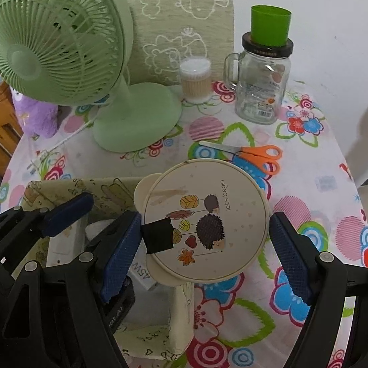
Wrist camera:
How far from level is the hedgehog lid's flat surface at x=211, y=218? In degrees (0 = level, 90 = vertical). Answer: 12°
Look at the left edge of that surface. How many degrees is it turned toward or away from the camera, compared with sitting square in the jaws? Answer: 3° away
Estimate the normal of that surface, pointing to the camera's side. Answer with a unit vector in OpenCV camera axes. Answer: x=-0.16, y=-0.28, z=-0.95
